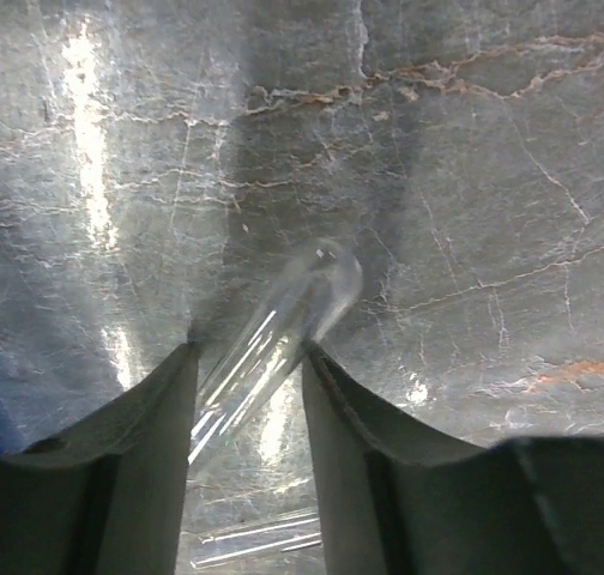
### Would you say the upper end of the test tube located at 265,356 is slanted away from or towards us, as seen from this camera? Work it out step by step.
Ends: upper 343,247; lower 181,471
Axis, lower to upper (right, down, forward): (0.50, -0.72, -0.47)
Result: Towards us

